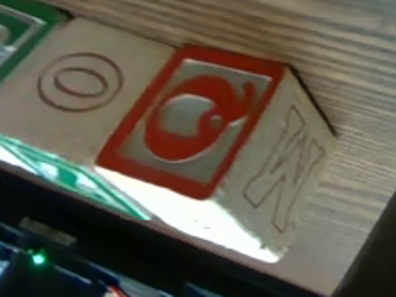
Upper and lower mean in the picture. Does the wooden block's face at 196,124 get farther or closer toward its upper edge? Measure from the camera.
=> farther
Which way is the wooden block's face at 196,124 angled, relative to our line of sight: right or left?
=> left
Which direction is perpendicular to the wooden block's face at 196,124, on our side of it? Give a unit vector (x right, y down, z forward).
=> (-0.44, -0.48, -0.76)
